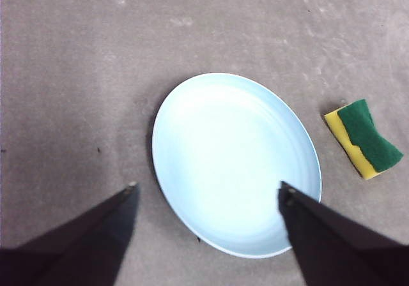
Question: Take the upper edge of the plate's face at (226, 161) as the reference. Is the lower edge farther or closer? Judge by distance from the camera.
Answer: closer

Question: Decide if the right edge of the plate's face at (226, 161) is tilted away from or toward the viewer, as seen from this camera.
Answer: away

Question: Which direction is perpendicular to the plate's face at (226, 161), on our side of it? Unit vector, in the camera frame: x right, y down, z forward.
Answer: x=0.38, y=-0.39, z=-0.84

